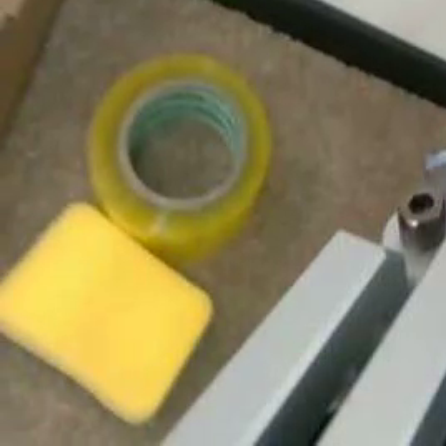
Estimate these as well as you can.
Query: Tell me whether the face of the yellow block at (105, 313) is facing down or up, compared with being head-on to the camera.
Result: Up.
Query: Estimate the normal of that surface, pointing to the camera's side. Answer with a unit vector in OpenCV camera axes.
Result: x=0.12, y=-0.29, z=-0.95
